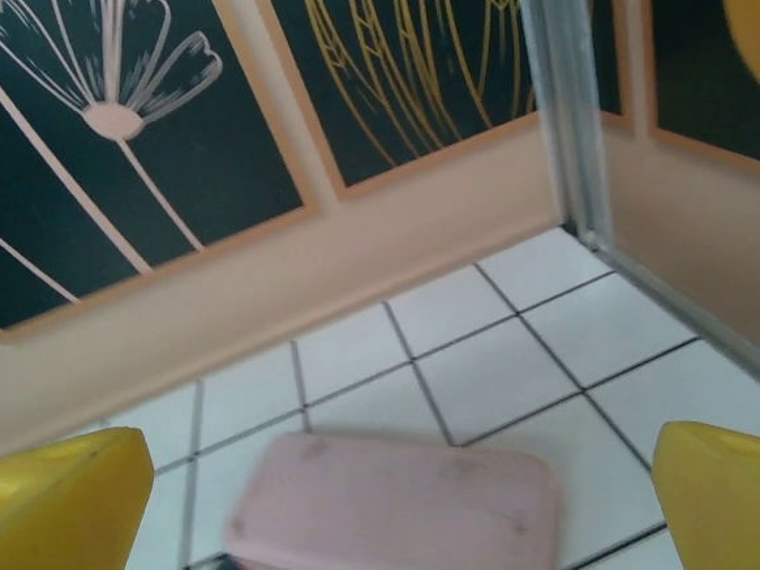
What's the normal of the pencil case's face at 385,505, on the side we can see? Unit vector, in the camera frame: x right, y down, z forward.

x=-0.32, y=-0.77, z=-0.56

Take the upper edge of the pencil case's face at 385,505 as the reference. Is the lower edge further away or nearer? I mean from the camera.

Nearer.

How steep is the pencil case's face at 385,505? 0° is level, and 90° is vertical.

1 deg.

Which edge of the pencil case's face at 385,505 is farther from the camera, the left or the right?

The left edge.

